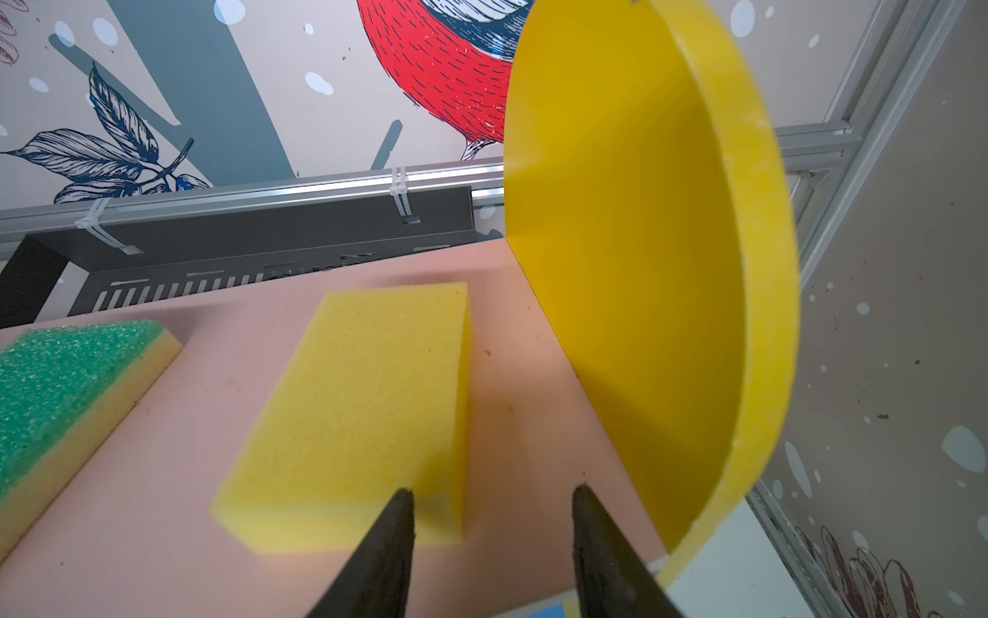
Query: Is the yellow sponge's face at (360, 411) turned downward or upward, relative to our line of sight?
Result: up
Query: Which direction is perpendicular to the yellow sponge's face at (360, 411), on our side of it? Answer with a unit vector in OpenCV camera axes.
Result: [-0.05, -0.74, -0.67]
